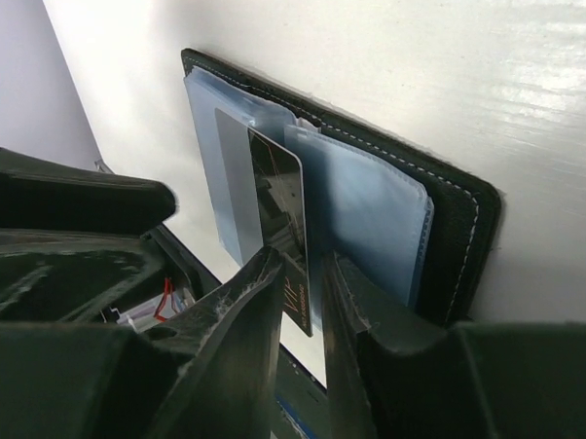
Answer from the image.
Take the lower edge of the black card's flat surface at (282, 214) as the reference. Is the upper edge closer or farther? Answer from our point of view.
closer
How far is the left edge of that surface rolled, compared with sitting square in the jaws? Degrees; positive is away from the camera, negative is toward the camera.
52
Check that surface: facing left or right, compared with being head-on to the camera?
left
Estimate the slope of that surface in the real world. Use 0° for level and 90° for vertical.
1°
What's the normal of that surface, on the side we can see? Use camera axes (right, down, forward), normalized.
[-0.81, 0.38, -0.45]
